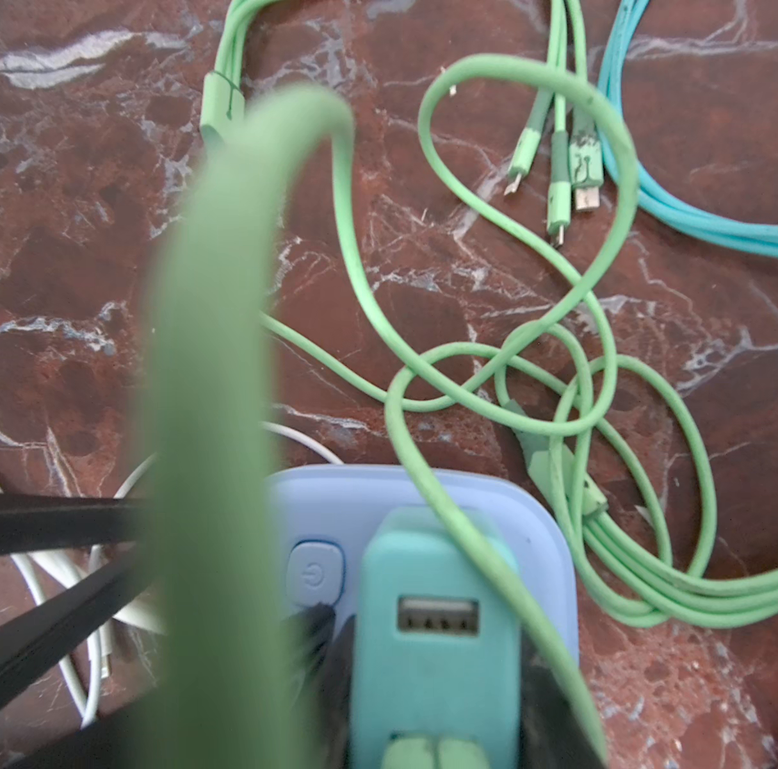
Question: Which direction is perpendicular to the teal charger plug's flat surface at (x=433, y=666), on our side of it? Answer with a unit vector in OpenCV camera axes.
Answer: [-0.14, -0.16, -0.98]

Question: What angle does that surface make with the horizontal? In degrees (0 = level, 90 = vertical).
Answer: 5 degrees

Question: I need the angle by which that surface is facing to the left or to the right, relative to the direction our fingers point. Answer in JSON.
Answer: {"direction": "left", "degrees": 4}

